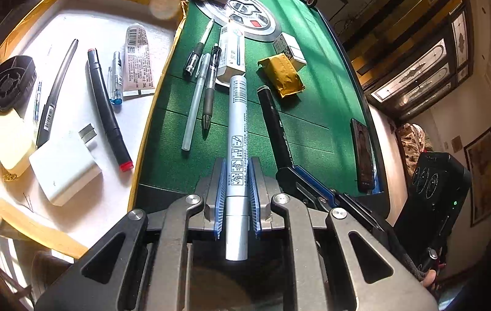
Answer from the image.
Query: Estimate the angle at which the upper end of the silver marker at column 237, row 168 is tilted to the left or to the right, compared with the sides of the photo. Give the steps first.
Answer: Ends: upper column 237, row 75; lower column 237, row 260
Result: 0 degrees
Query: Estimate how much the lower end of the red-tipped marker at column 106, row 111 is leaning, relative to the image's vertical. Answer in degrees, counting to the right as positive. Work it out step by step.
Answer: Ends: lower column 129, row 171; upper column 91, row 48
Result: 17
